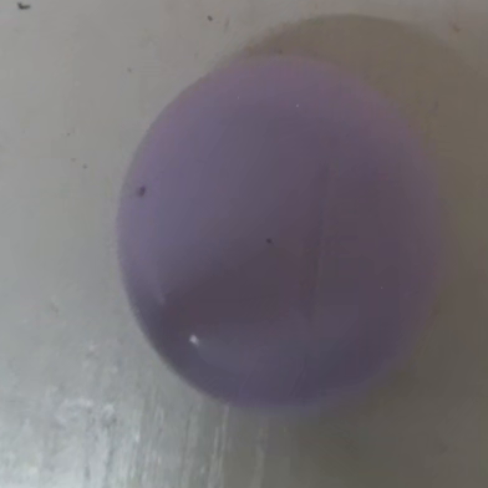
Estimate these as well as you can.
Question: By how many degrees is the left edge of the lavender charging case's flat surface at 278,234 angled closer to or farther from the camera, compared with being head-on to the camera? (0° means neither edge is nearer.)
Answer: 8° farther from the camera

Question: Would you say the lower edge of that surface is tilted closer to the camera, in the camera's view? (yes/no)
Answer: no

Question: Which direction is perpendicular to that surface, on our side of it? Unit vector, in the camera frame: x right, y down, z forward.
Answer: [-0.17, 0.15, -0.97]

